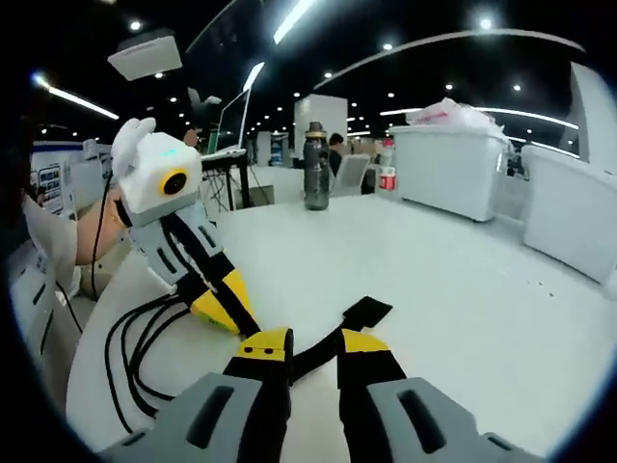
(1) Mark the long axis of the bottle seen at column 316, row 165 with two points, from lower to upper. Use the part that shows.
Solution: column 317, row 209 and column 316, row 121
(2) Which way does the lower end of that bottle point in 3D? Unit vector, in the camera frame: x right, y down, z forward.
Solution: x=0.03, y=0.95, z=0.32
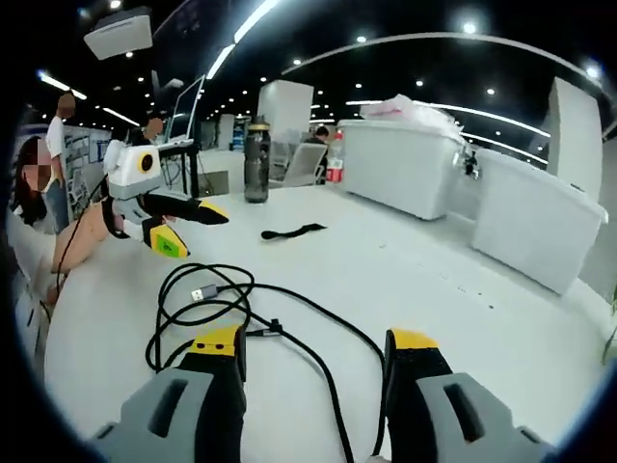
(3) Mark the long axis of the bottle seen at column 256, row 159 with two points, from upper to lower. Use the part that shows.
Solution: column 259, row 116 and column 256, row 202
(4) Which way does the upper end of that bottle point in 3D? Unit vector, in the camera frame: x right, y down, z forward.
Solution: x=0.06, y=-0.93, z=-0.37
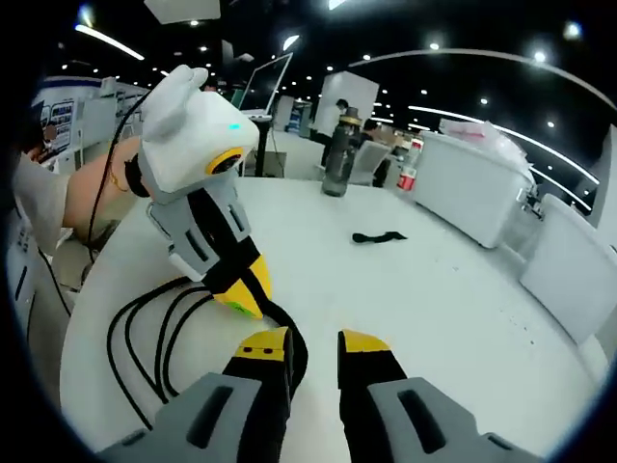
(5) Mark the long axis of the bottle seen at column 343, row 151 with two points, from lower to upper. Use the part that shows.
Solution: column 332, row 196 and column 353, row 107
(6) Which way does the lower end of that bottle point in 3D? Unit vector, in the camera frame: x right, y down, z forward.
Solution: x=-0.18, y=0.88, z=0.45
